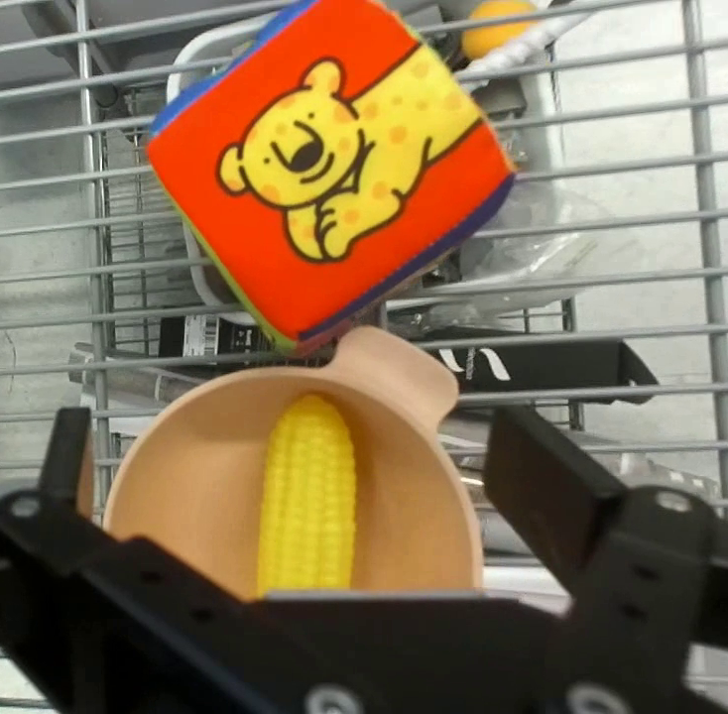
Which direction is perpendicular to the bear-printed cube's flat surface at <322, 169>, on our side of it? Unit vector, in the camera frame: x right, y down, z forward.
x=0.08, y=-0.03, z=-1.00
